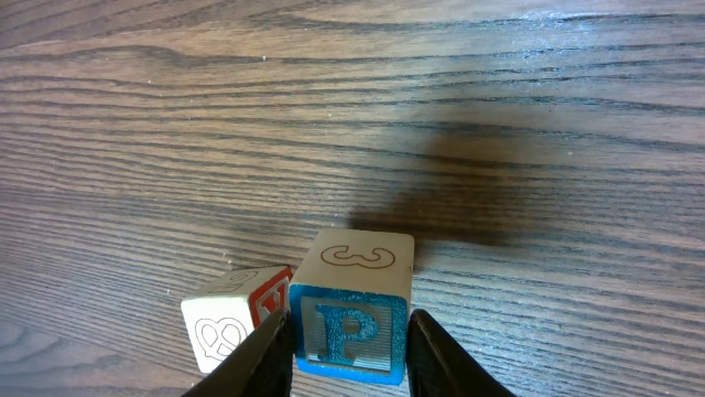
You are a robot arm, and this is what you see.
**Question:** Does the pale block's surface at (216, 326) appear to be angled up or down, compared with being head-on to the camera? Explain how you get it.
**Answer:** Normal (right, down, forward): [-0.32, 0.19, -0.93]
Result: down

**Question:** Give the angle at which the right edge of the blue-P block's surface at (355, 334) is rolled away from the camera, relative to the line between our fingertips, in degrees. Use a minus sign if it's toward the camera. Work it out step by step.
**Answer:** Normal (right, down, forward): [-0.18, 0.30, -0.94]
Line between the fingertips: [1.00, 0.01, 0.00]
Result: -10

